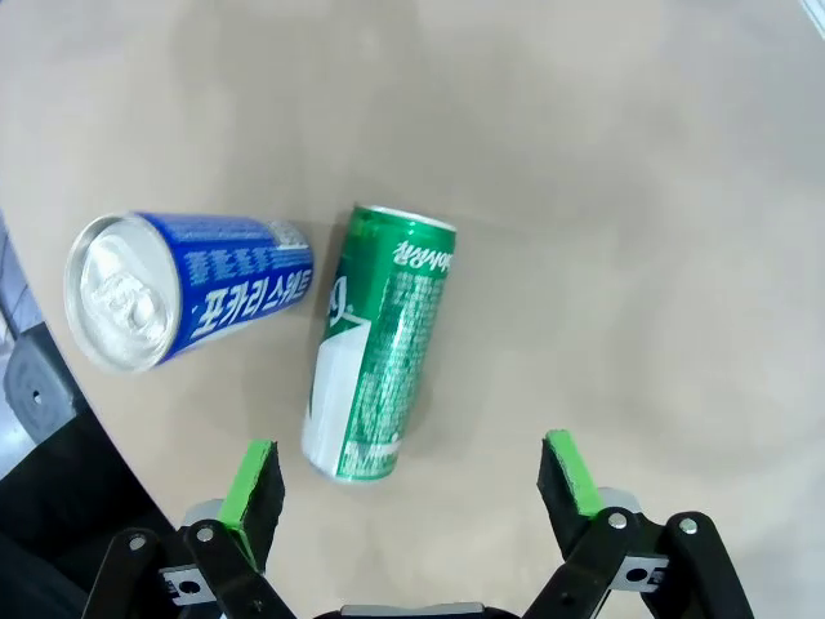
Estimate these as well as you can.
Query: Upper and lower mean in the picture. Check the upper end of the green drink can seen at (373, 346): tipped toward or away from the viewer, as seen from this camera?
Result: toward
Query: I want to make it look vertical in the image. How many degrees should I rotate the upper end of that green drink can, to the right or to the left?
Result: turn it left by 12 deg
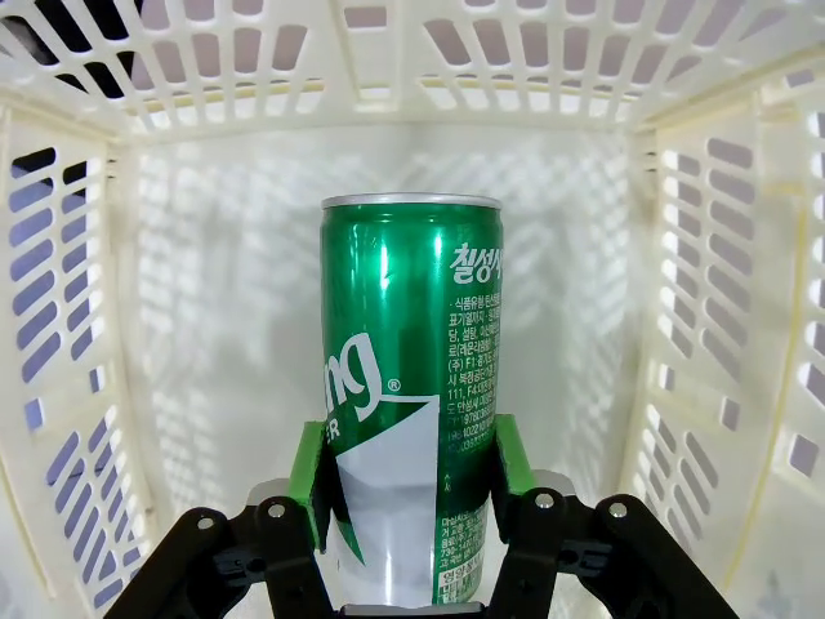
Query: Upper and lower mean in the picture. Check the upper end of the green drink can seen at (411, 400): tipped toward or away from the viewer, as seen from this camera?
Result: toward
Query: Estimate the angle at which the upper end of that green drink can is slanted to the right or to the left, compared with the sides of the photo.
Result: left by 1 deg
